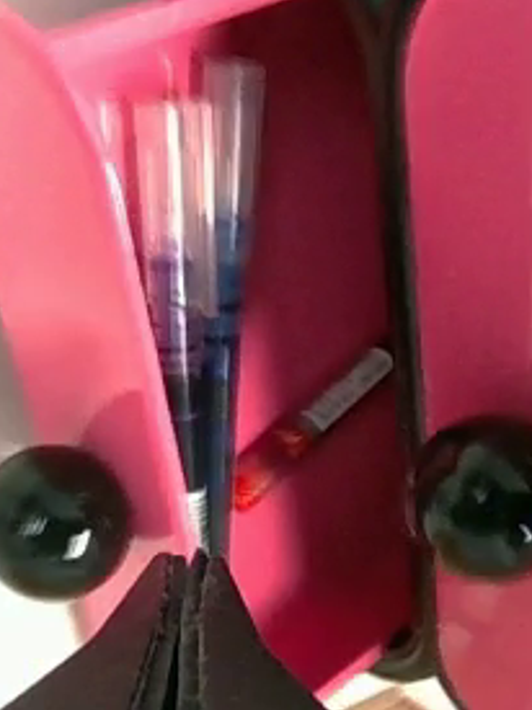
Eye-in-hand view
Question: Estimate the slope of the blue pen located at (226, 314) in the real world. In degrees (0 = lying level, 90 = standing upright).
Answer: 1°

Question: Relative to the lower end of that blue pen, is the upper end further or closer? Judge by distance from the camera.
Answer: closer

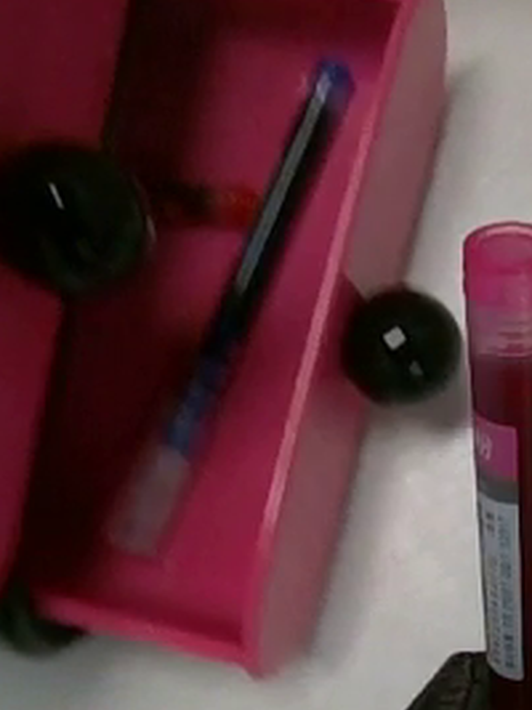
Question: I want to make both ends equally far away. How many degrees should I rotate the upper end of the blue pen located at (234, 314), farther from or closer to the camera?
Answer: turn it closer to the camera by 5°

